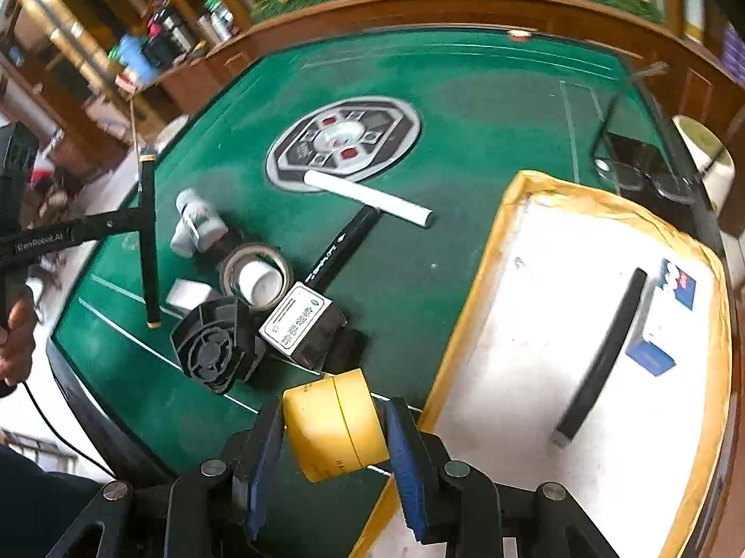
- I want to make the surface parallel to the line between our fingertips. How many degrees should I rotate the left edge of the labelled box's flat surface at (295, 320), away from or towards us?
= Turn it 20° towards us.
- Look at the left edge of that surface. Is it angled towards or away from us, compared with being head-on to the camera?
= Away.
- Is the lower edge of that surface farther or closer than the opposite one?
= Closer.
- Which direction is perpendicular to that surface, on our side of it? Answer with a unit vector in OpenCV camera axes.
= [-0.23, -0.50, -0.83]
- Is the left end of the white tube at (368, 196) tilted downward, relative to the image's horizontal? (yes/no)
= No.
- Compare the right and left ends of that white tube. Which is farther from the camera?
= Left.
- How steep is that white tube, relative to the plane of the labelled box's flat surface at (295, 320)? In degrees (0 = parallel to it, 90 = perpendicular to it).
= 1°.
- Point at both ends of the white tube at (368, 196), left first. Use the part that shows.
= (303, 175) and (431, 221)
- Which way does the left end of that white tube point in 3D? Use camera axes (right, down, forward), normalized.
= [-0.77, -0.42, 0.49]
